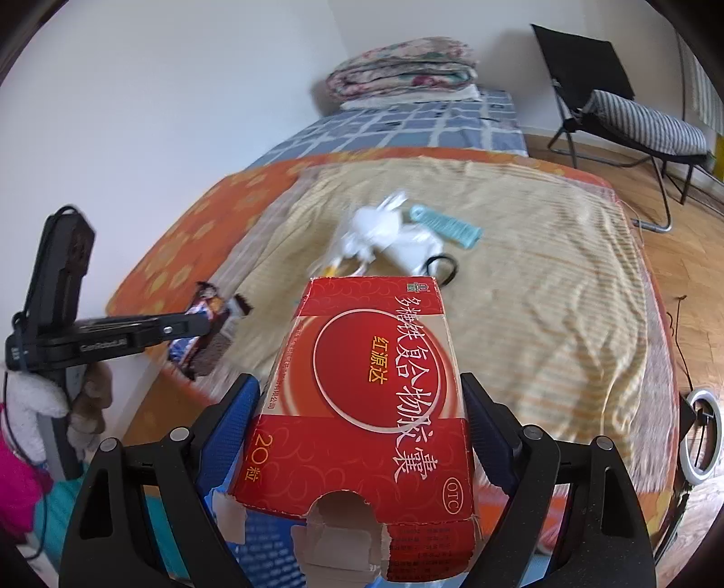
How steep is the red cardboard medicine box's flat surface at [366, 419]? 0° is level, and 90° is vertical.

15°

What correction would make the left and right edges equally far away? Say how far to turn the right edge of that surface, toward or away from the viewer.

Turn it away from the viewer by 2°

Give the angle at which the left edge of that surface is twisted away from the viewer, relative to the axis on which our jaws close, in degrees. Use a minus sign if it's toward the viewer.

4

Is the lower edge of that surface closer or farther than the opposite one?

Closer

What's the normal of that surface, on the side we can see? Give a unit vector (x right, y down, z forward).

[-0.05, -0.78, -0.62]

